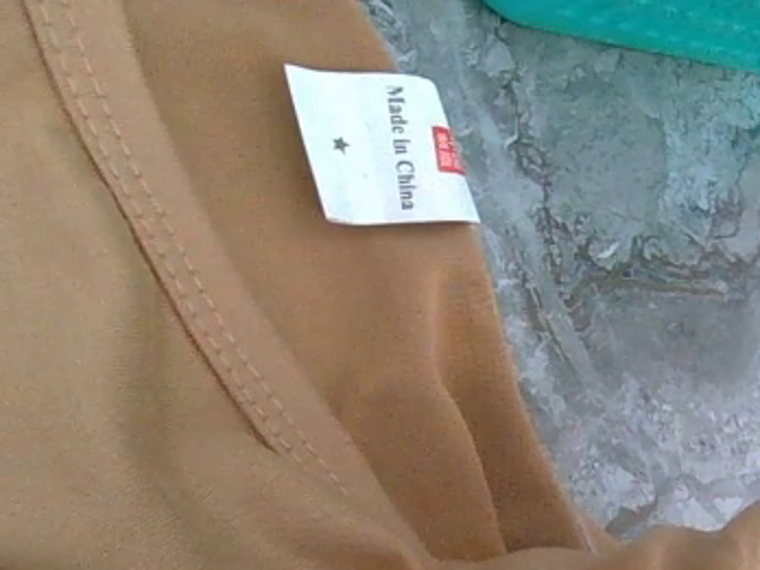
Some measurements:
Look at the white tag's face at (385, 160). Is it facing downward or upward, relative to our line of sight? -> up
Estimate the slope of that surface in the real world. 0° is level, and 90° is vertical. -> 14°
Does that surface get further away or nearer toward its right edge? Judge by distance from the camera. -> further away
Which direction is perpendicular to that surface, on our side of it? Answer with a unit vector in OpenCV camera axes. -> (0.37, -0.25, -0.89)
